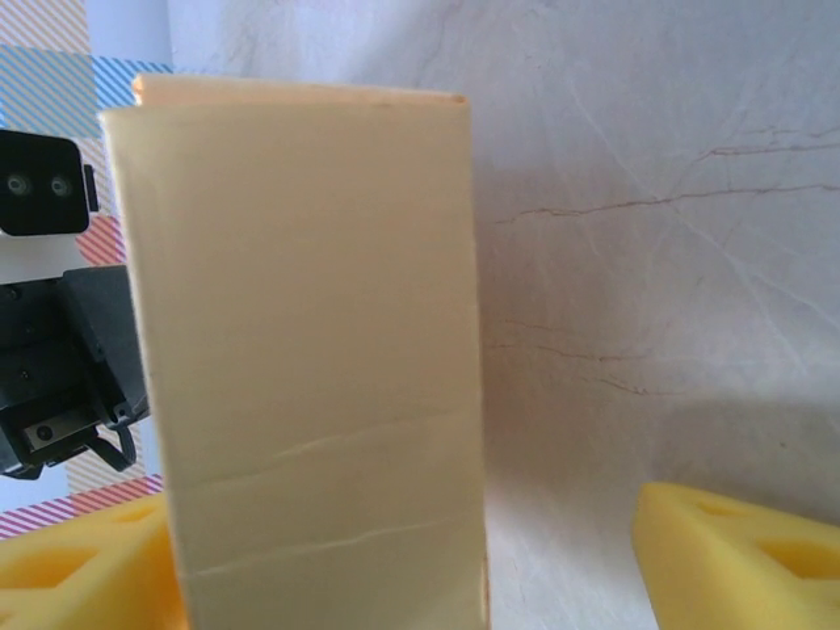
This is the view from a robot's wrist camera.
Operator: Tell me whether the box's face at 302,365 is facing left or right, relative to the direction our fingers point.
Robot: right
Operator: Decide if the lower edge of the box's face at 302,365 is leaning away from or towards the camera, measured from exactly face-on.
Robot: away
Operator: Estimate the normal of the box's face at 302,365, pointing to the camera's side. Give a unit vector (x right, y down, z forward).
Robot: x=0.28, y=0.16, z=-0.95
